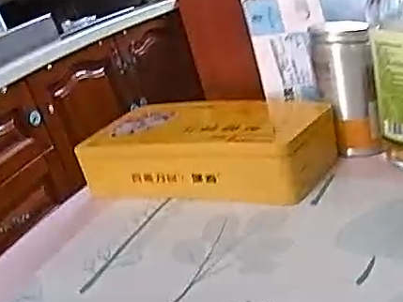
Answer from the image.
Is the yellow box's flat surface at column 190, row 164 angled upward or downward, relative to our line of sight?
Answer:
Downward.
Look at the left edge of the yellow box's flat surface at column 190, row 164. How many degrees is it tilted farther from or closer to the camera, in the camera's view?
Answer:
32 deg farther from the camera.
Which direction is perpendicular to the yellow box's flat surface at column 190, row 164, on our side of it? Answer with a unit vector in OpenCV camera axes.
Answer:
[-0.48, 0.33, -0.81]
